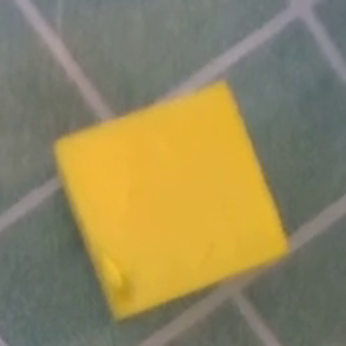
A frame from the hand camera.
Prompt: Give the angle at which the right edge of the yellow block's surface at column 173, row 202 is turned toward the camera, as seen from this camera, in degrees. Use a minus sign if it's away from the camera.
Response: -4

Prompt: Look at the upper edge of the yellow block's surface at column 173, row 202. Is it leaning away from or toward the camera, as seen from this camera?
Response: away

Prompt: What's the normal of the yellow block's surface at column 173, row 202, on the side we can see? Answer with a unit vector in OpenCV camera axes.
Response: x=0.06, y=-0.18, z=-0.98

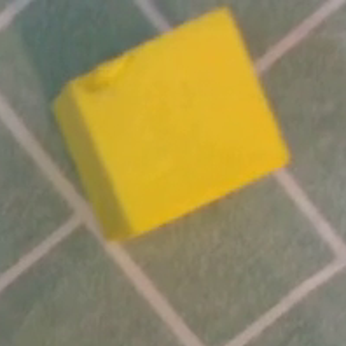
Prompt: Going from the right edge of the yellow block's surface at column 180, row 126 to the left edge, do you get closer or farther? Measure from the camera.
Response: closer

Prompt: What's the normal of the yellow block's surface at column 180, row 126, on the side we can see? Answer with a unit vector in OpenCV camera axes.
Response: x=0.22, y=-0.09, z=-0.97

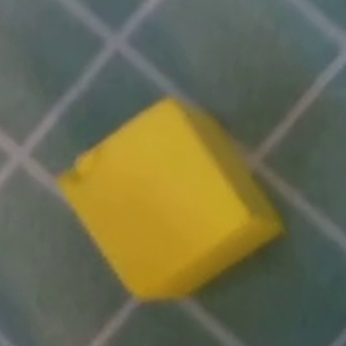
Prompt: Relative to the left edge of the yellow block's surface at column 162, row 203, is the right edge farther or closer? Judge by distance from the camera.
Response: closer

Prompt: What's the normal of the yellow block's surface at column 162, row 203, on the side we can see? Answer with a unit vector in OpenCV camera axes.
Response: x=-0.28, y=-0.12, z=-0.95

